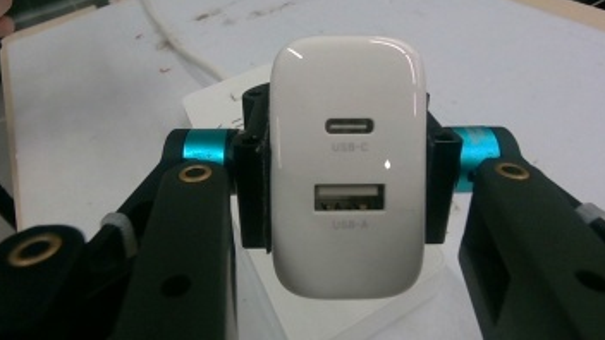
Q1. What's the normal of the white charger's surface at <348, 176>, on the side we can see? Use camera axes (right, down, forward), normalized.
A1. (-0.01, 0.16, -0.99)

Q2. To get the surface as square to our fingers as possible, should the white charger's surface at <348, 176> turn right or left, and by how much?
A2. Turn it right by 1 deg

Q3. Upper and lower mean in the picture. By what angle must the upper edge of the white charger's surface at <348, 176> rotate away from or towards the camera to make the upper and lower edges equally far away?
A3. Turn it away from the camera by 10 deg

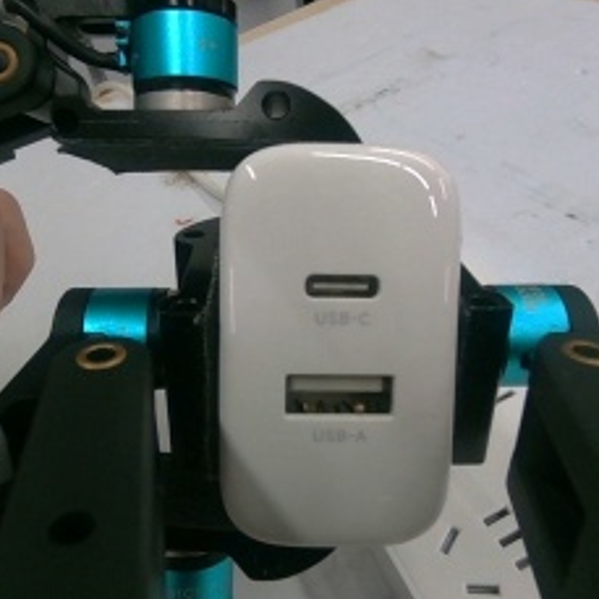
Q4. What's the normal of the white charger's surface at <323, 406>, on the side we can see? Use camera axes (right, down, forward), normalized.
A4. (0.13, 0.19, -0.97)

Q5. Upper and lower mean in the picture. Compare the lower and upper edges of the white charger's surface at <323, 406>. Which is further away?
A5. Lower

